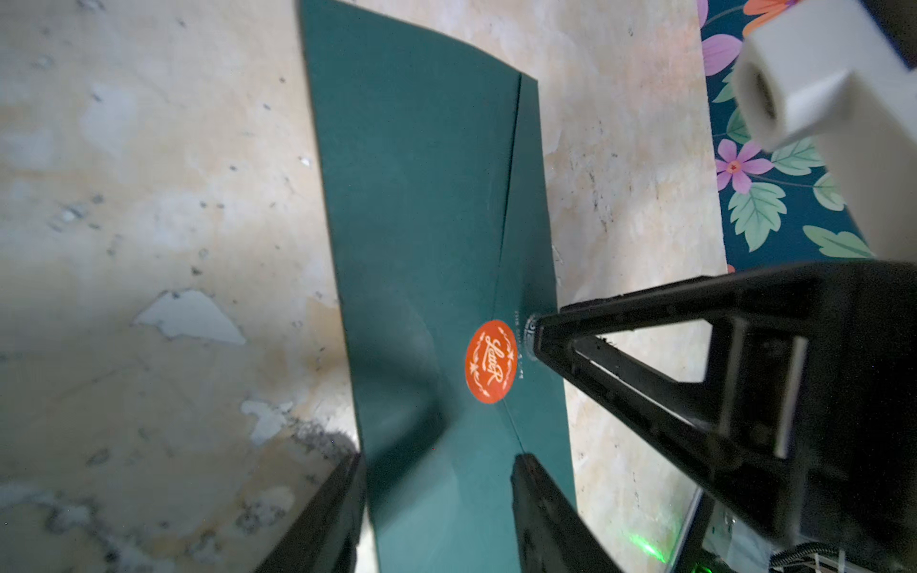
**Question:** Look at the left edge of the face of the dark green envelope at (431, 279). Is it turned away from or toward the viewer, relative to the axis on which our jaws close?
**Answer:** toward the viewer

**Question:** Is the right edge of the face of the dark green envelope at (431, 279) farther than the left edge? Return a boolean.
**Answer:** true

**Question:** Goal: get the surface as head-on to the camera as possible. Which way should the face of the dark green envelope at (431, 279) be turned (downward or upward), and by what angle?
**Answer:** turn it 2° downward

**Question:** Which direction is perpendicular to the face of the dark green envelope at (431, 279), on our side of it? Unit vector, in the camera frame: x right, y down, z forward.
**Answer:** (0.63, -0.02, -0.78)

